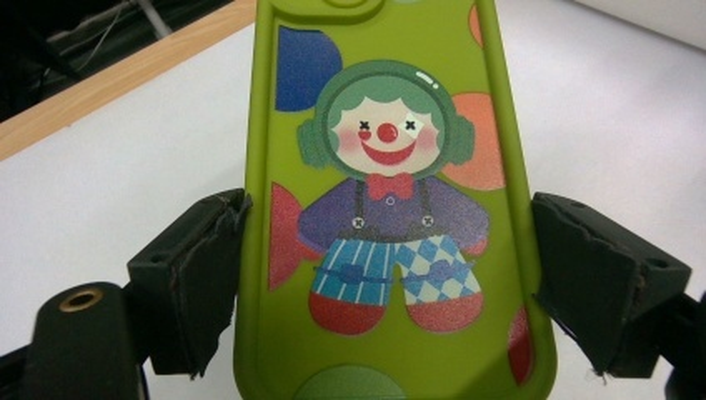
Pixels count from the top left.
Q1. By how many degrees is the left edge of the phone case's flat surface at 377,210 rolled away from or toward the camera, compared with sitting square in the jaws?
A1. toward the camera by 2°

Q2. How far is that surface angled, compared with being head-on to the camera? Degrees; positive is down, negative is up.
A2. -14

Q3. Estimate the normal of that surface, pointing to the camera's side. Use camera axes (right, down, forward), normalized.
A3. (0.04, -0.27, -0.96)

